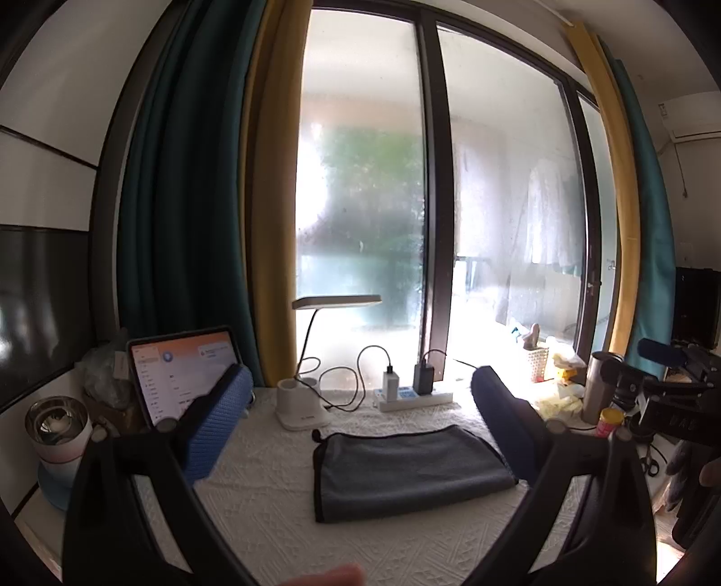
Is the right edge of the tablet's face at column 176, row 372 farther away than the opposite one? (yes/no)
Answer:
Yes.
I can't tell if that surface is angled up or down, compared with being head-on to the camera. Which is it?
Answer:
Up.
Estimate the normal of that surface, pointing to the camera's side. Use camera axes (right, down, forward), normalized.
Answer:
[0.78, -0.37, -0.50]
